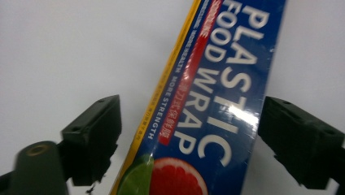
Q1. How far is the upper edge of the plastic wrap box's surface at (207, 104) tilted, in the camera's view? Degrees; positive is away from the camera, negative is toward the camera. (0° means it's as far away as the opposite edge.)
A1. 15

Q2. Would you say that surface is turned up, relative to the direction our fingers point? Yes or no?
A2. Yes.

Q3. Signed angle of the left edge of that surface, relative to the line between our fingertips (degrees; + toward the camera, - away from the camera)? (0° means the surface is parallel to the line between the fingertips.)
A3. -3

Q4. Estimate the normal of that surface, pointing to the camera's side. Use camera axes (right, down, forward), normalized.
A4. x=-0.05, y=-0.29, z=-0.96

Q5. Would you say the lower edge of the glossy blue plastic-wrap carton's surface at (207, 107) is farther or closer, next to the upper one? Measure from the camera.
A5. Closer.

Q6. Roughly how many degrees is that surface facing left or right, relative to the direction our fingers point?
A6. 4° left.

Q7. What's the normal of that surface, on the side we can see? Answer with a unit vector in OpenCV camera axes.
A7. x=-0.05, y=-0.29, z=-0.96

